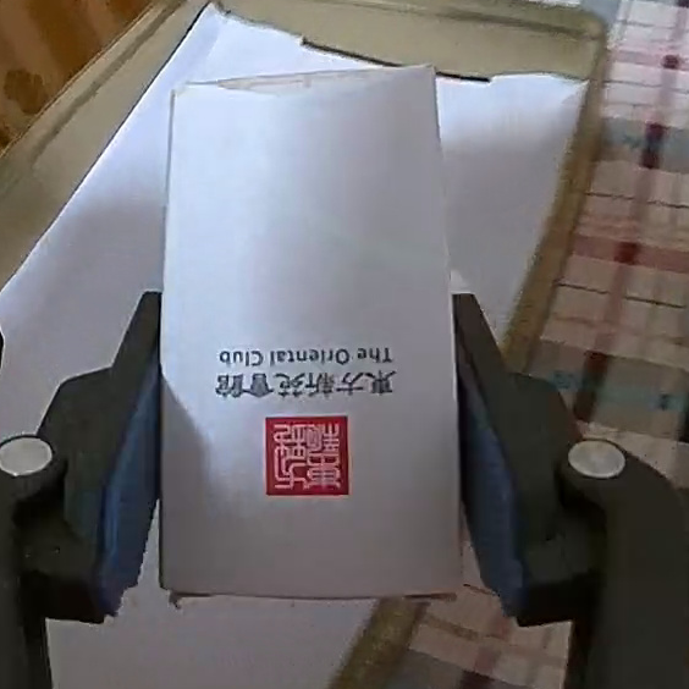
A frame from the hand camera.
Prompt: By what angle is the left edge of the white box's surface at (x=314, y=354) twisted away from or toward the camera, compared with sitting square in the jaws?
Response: 6 deg away

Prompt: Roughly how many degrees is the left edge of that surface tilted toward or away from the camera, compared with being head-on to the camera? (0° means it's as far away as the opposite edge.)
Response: 5 deg away

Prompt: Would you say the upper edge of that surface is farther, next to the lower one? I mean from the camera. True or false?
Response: true

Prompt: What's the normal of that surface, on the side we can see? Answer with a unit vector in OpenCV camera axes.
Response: [-0.05, -0.16, -0.99]

